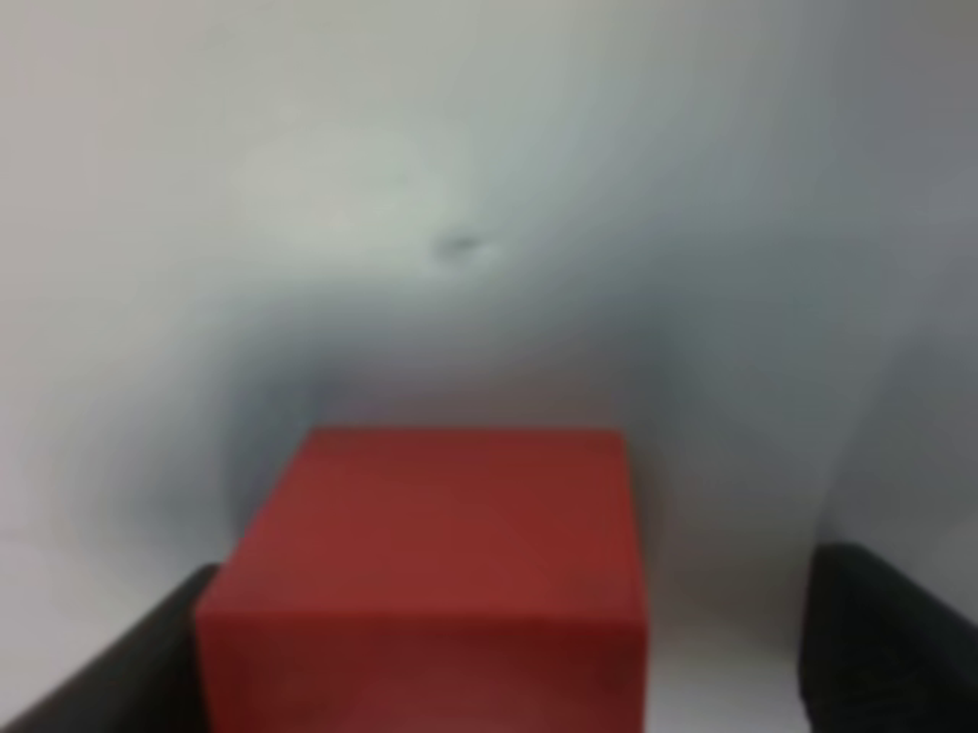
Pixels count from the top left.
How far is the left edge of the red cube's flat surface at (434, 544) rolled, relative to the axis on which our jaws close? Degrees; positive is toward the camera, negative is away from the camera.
-2

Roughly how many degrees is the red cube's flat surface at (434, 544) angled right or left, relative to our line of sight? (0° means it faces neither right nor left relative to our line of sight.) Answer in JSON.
{"direction": "left", "degrees": 5}

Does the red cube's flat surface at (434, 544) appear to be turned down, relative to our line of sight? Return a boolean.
false

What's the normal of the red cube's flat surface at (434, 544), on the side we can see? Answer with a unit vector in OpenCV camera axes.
(-0.02, -0.90, -0.44)

